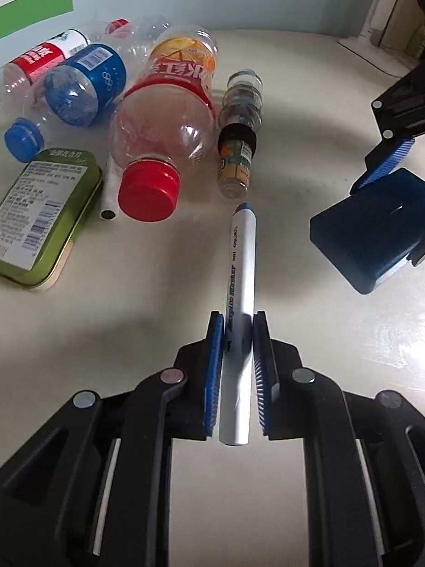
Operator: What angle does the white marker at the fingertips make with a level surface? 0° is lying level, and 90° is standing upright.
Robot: 1 degree
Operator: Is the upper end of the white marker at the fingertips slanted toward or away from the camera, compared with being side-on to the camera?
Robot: Away
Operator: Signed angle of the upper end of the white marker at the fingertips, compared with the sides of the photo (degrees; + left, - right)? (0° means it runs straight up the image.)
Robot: -3
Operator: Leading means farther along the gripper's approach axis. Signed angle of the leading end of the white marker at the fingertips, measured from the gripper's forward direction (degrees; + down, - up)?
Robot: -45
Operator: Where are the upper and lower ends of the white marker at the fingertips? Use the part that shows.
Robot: (245, 202) and (233, 445)
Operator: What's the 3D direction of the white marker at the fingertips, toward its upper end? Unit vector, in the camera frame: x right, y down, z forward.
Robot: x=0.09, y=-0.91, z=0.41
